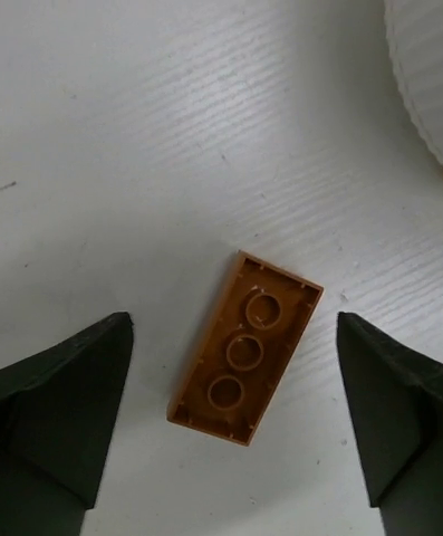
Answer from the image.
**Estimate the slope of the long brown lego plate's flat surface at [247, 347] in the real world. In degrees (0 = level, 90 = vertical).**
1 degree

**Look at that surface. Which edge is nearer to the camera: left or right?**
Left

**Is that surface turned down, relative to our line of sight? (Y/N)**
Y

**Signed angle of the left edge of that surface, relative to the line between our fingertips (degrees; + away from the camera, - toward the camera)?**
-11

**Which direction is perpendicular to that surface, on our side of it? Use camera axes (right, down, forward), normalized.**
(0.13, 0.16, -0.98)

